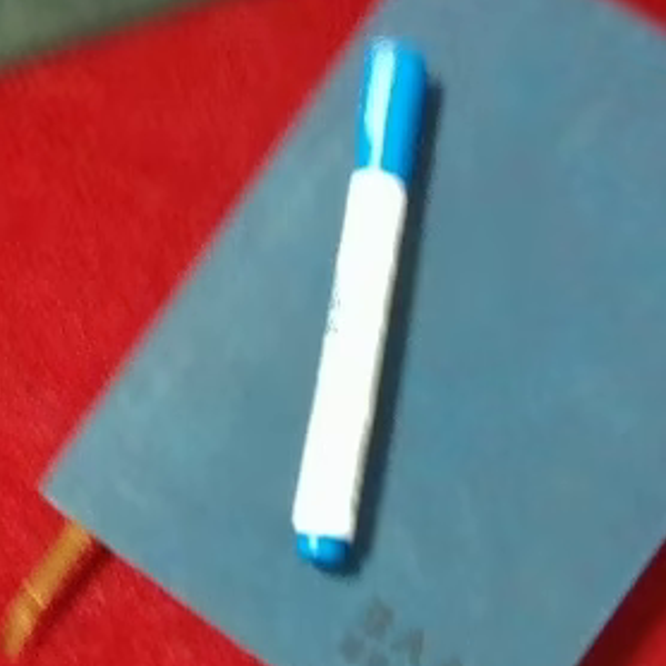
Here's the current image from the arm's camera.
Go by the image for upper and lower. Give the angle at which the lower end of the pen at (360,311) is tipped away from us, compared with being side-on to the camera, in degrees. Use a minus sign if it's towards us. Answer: -15
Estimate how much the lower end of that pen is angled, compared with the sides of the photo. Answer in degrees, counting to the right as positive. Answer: -11
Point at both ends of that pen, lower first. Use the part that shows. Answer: (313,565) and (411,42)
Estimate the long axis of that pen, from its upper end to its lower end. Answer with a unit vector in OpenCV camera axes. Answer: [-0.18, 0.96, -0.24]
